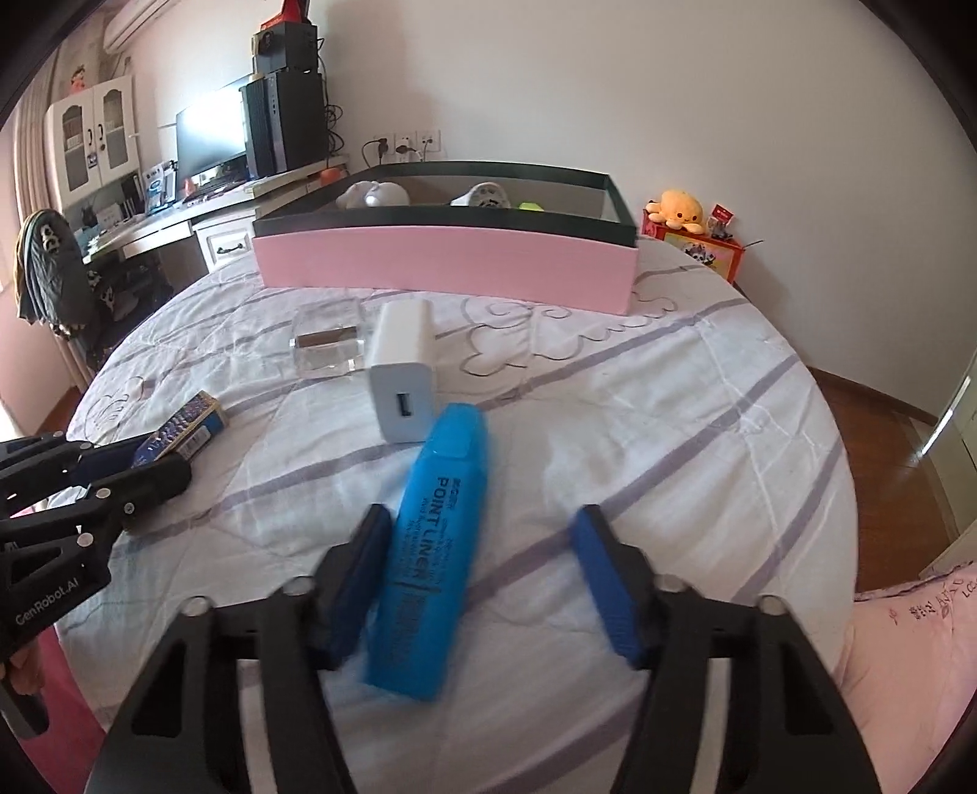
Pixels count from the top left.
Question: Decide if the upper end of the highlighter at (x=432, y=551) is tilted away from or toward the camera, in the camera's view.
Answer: away

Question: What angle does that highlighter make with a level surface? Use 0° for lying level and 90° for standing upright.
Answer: 2 degrees

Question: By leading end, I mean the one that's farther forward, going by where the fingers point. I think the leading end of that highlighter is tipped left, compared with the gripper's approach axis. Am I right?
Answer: nope

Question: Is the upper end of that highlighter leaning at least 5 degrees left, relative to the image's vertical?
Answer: nope

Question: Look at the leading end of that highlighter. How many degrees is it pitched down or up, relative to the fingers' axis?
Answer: 32 degrees up

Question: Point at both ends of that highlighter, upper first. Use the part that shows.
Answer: (x=467, y=404) and (x=398, y=696)

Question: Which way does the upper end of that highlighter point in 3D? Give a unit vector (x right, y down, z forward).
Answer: x=0.14, y=-0.68, z=0.72

